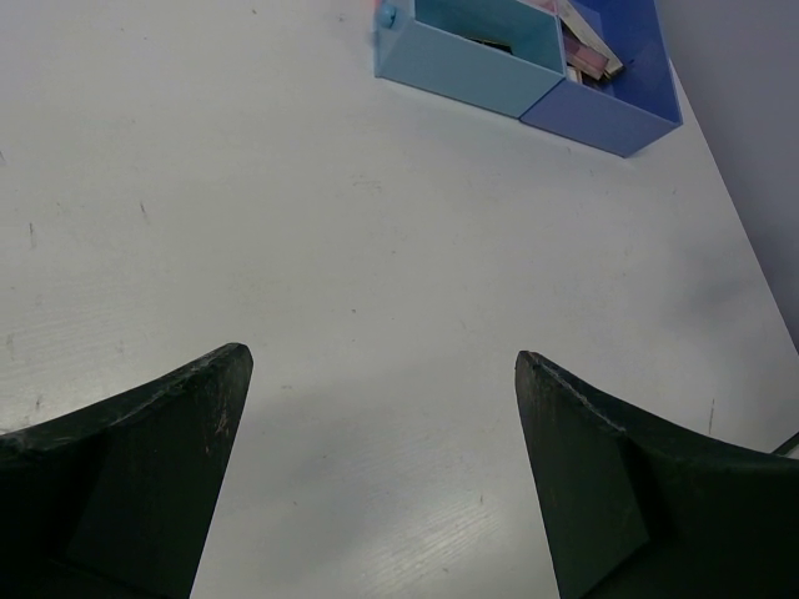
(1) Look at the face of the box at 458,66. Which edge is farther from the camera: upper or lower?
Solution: lower
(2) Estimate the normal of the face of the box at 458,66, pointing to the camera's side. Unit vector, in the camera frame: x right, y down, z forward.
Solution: (0.03, 0.96, -0.27)
